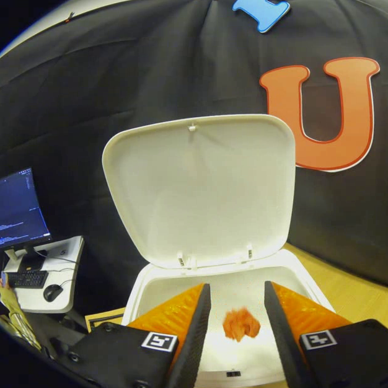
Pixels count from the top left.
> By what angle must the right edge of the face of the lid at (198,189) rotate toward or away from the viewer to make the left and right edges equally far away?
Turn it toward the viewer by 2 deg
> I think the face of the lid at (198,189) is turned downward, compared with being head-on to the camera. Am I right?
Yes
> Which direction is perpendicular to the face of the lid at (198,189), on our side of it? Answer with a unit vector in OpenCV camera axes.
x=0.01, y=0.45, z=-0.90
